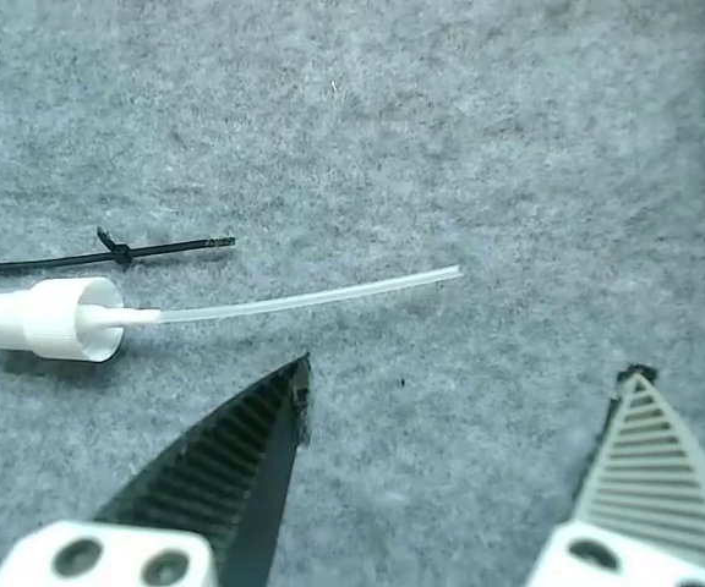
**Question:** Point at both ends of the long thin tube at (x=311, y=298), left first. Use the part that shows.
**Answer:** (x=158, y=323) and (x=460, y=274)

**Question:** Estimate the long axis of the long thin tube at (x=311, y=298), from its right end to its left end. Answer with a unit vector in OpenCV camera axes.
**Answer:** x=-0.99, y=0.16, z=0.05

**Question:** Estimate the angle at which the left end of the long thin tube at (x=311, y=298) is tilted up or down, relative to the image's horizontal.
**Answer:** 9 deg down

